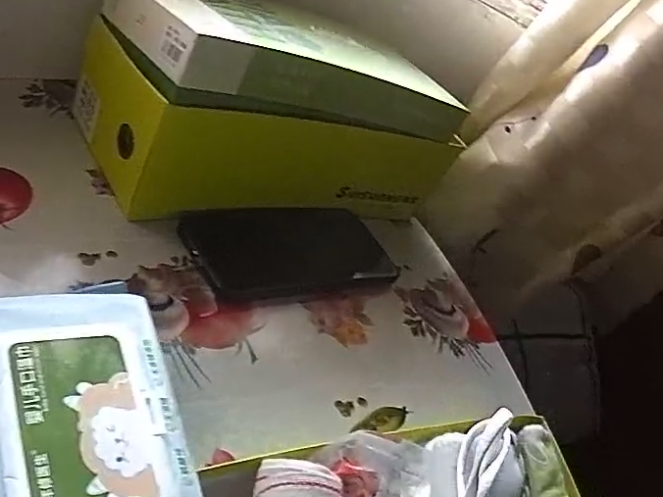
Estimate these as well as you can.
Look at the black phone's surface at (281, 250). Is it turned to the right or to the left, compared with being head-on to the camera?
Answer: to the right
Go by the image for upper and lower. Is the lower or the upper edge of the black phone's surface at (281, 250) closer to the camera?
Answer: the lower edge
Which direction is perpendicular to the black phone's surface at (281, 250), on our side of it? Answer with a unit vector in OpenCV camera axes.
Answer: (0.46, -0.68, -0.57)
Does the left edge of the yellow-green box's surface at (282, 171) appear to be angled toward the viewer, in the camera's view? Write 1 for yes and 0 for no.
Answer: 1
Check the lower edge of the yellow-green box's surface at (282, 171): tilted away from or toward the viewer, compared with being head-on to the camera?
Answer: away from the viewer
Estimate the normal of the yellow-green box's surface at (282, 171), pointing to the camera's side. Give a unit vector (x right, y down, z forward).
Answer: (0.46, 0.74, -0.50)
